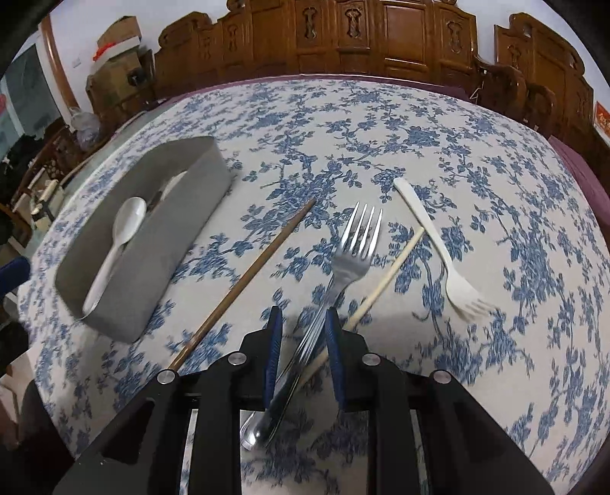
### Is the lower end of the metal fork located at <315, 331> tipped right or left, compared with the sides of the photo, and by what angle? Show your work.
Ends: lower <248, 449>; upper <373, 205>
Result: left by 27 degrees

